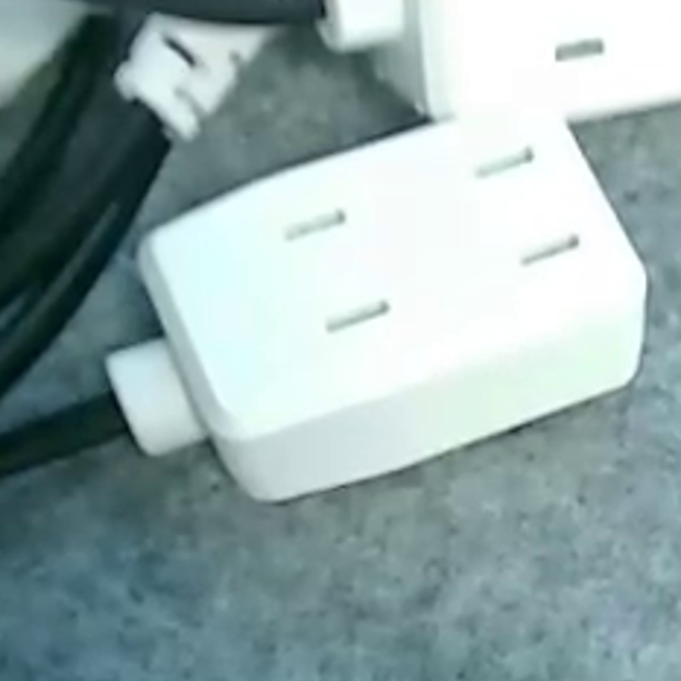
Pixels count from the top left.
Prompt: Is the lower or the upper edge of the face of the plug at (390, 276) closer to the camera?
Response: lower

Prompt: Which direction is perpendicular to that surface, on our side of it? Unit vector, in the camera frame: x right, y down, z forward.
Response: [-0.05, -0.44, -0.90]

